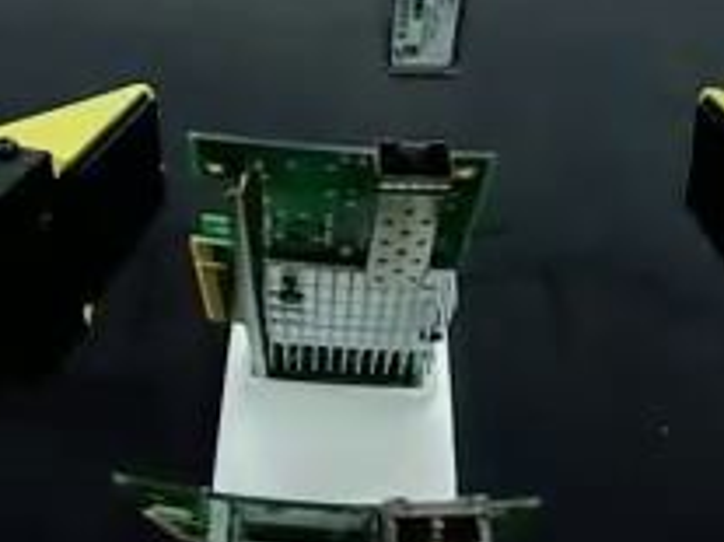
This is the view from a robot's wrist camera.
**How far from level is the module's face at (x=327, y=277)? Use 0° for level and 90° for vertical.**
86°.

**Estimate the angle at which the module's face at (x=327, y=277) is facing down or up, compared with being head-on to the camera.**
58° down.

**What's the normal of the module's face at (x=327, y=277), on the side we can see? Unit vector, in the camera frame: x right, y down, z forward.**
x=-0.05, y=0.84, z=-0.54

